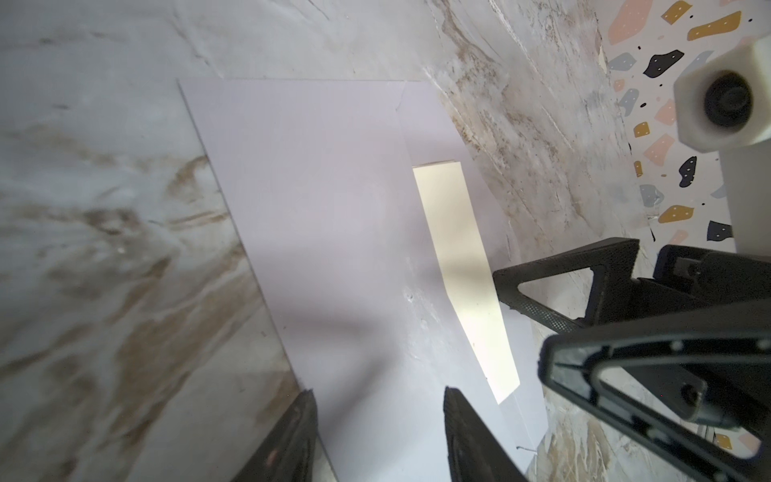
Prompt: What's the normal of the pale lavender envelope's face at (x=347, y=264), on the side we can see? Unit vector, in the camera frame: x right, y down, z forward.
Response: (0.56, -0.20, -0.80)

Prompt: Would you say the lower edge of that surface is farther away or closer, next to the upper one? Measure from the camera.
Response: closer

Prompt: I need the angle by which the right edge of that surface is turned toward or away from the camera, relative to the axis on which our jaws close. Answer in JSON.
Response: {"direction": "away", "degrees": 32}

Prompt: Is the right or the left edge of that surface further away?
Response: right

